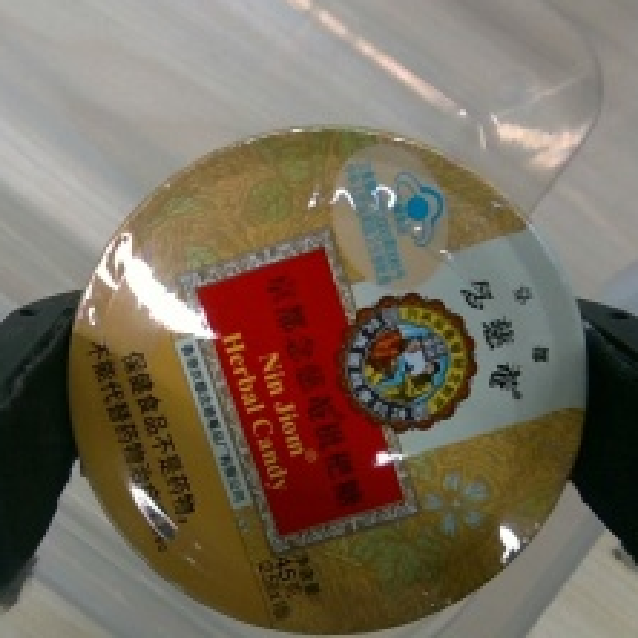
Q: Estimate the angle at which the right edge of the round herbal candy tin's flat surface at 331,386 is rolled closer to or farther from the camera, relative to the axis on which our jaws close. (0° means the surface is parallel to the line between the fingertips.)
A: closer by 1°
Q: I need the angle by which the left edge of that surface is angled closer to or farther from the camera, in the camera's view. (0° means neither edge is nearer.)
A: closer by 6°
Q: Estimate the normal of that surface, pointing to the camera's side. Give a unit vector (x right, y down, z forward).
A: x=0.08, y=0.06, z=-0.99
